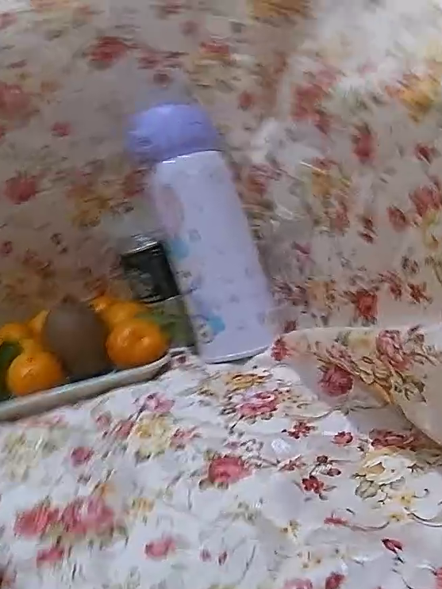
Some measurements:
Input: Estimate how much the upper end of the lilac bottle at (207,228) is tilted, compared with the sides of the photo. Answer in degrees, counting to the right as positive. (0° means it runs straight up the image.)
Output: -19
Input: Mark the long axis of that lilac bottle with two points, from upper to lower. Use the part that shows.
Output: (159,104) and (247,356)
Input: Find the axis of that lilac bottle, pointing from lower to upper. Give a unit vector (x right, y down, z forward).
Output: (-0.28, -0.96, -0.06)
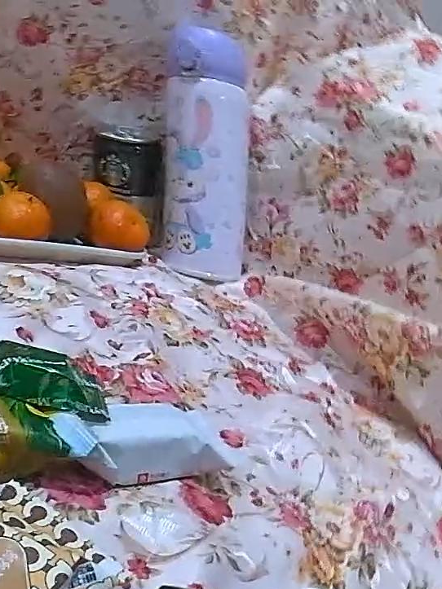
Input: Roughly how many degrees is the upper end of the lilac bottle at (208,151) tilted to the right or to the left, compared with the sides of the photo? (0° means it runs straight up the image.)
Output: 2 degrees right.
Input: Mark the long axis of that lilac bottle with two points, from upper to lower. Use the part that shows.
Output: (206,27) and (199,278)
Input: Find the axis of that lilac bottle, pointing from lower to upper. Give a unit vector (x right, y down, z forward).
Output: (0.18, -0.97, -0.15)
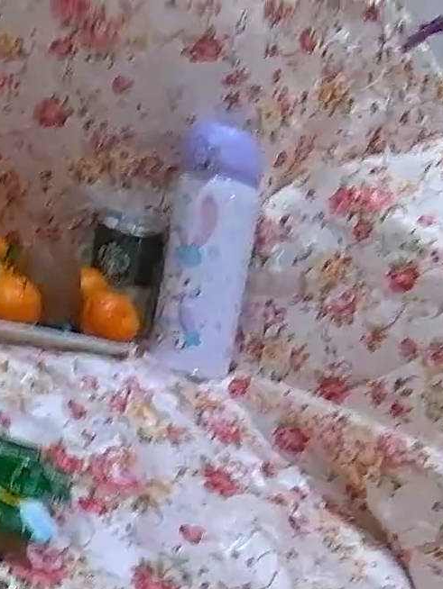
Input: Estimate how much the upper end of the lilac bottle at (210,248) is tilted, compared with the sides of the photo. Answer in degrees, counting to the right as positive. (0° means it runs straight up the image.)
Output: 9
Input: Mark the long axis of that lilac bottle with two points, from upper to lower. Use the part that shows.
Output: (226,122) and (186,374)
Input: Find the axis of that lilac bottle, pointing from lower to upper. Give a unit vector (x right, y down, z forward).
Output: (0.23, -0.97, -0.02)
